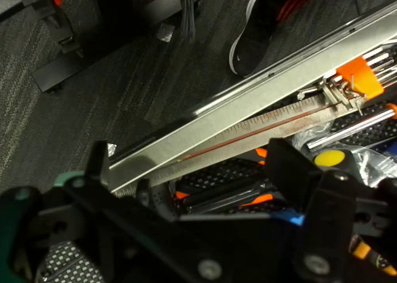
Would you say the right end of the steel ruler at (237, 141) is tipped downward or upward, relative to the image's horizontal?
up
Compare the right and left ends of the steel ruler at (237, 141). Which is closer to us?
left
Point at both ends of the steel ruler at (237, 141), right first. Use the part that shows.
(348, 94) and (146, 181)
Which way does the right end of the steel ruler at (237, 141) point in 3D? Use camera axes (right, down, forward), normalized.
[0.88, -0.37, 0.30]
